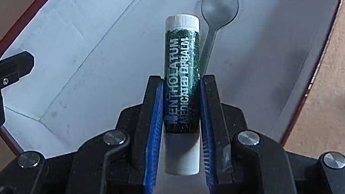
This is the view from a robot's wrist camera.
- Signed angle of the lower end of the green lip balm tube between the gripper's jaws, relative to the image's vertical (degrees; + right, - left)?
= 0
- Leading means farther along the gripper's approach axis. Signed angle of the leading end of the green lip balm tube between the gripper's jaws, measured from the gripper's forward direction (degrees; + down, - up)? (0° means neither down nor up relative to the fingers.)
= -53
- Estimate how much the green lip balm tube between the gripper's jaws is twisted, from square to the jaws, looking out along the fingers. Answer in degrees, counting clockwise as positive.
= 0
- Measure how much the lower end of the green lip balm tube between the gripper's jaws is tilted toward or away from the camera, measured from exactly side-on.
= 5° toward the camera
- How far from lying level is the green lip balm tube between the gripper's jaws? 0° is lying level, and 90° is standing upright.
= 12°
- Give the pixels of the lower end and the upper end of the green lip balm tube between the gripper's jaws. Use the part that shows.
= (182, 175) and (182, 14)
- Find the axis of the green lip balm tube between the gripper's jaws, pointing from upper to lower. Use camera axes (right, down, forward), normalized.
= x=0.00, y=1.00, z=-0.07
